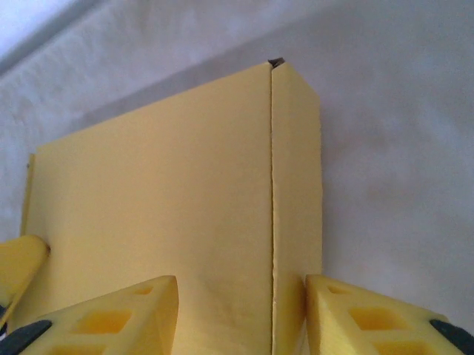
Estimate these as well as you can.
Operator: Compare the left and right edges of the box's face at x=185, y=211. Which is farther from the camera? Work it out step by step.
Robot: Normal (right, down, forward): (-0.60, -0.16, -0.79)
Result: Left.
